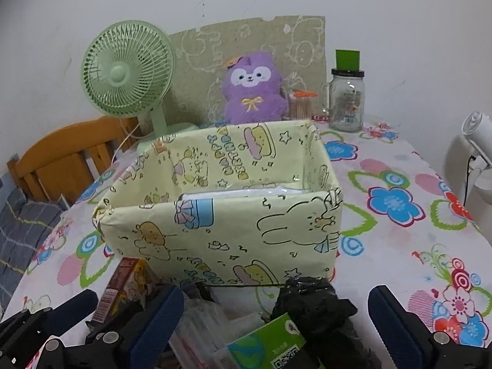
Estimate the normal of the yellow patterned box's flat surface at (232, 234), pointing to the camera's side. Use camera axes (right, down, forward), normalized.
[-0.07, 0.53, -0.84]

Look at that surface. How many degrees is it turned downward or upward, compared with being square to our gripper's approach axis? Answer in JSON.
{"direction": "down", "degrees": 26}

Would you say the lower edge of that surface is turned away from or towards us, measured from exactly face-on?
Away.

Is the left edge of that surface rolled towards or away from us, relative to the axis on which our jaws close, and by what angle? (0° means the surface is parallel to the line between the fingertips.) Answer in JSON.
{"direction": "towards", "degrees": 1}

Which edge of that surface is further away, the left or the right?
The left edge.

